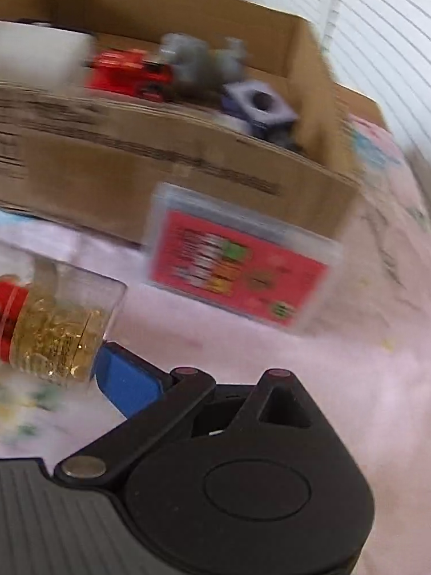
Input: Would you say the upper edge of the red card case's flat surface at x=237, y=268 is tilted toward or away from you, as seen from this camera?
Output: toward
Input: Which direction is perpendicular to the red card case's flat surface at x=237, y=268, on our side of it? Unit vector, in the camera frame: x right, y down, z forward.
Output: (-0.13, 0.71, -0.69)
